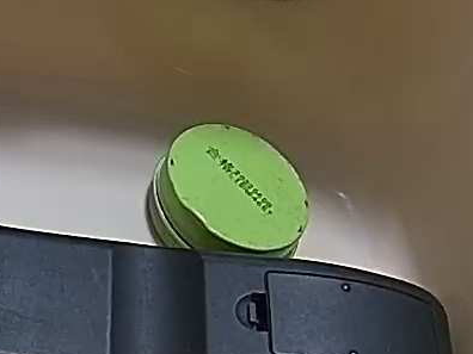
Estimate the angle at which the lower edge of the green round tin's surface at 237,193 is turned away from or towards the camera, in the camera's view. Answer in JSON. {"direction": "towards", "degrees": 39}
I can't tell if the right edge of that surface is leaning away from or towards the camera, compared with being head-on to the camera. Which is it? away
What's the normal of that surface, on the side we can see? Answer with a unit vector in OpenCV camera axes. x=0.36, y=-0.61, z=-0.71
